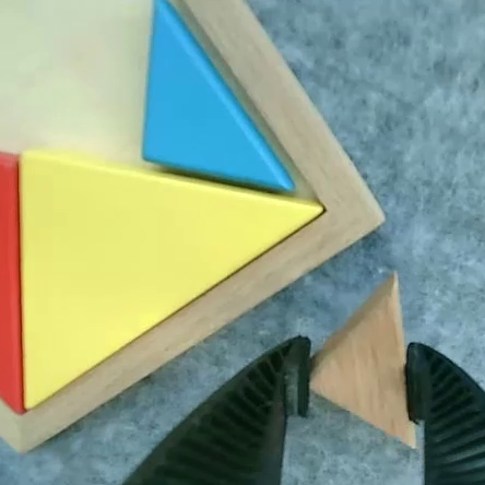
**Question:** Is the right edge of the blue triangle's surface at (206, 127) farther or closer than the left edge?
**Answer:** closer

